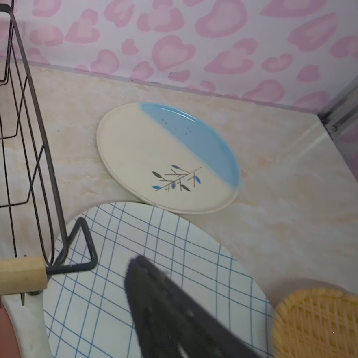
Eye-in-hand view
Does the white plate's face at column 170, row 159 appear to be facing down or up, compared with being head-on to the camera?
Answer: Up.
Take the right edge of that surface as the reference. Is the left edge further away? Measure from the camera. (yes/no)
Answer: No.
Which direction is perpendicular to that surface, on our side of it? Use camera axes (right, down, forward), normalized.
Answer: x=0.38, y=-0.54, z=-0.75
